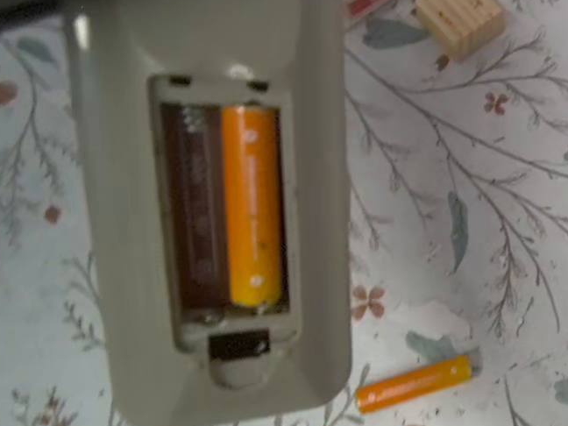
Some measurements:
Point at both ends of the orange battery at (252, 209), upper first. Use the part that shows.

(247, 106) and (256, 310)

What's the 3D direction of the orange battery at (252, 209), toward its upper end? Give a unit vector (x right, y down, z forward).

(-0.02, -0.98, -0.21)

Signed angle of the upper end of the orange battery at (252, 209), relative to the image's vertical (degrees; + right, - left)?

-3

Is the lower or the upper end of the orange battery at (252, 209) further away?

The lower end

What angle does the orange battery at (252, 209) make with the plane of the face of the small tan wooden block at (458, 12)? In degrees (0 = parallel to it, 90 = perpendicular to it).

33 deg

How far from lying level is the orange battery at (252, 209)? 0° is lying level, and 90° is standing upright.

35 deg

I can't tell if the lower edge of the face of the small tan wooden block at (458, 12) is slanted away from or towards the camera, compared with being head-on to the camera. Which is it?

Towards the camera

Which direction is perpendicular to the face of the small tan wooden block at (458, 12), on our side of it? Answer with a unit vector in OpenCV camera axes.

(-0.36, -0.37, -0.86)

